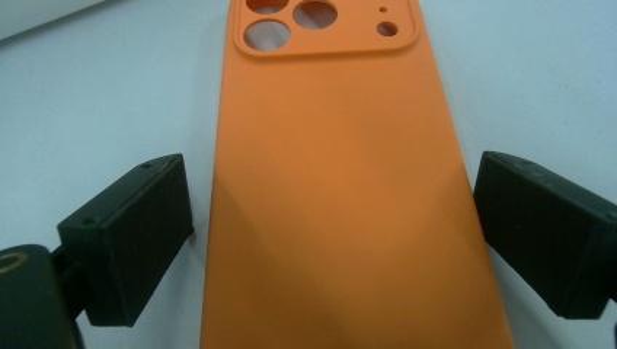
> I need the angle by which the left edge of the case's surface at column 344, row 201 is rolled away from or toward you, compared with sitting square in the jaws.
Away by 1°
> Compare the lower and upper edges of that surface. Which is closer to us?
Lower
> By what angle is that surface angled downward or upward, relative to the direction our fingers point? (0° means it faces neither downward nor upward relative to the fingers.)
Up by 39°
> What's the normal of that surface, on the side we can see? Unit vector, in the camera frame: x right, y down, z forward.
(-0.01, -0.36, -0.93)
